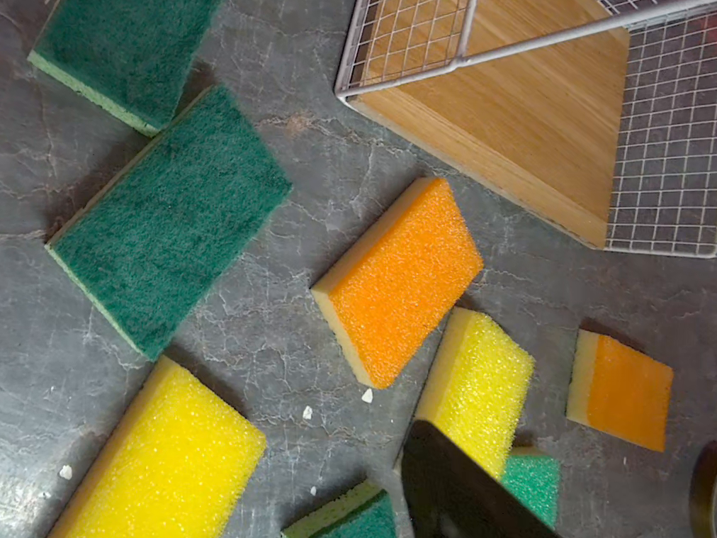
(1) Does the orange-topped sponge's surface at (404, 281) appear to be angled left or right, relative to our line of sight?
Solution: right
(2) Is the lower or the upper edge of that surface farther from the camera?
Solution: lower
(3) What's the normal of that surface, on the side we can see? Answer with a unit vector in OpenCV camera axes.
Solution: [0.71, 0.10, -0.70]
